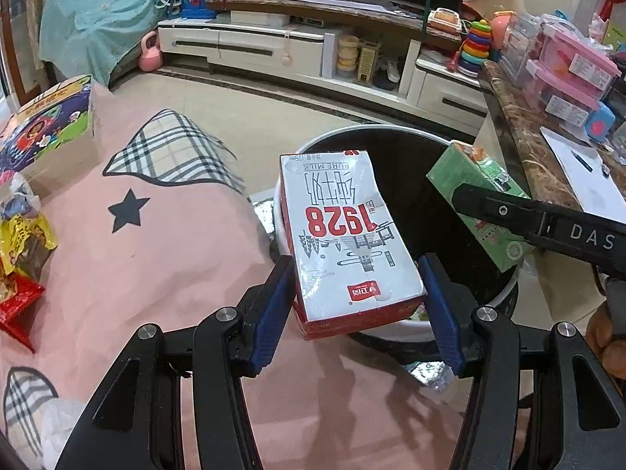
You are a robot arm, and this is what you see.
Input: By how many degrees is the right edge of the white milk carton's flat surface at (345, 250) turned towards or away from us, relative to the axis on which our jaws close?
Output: Away by 7 degrees.
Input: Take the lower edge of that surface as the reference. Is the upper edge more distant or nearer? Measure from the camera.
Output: More distant.
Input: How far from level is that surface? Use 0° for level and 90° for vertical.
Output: 2 degrees.
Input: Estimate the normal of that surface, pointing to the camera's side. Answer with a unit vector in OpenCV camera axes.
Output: [0.02, -0.52, -0.85]
